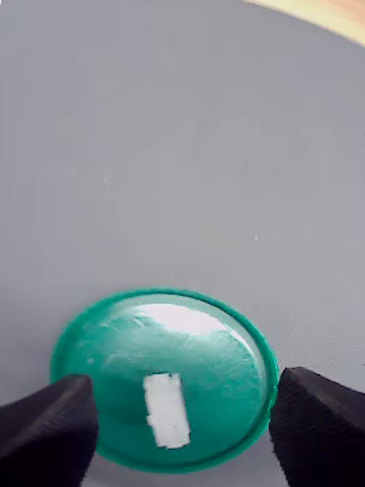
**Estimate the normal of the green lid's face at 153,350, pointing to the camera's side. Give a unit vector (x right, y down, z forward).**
[0.00, -0.12, -0.99]

